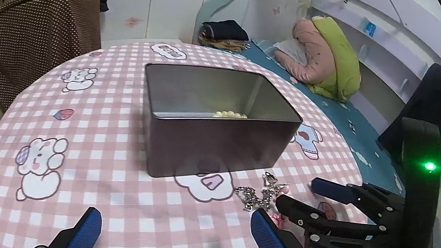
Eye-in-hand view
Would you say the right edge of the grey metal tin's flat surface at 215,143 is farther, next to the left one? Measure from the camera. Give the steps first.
Normal (right, down, forward): (0.31, 0.65, -0.69)
Result: yes

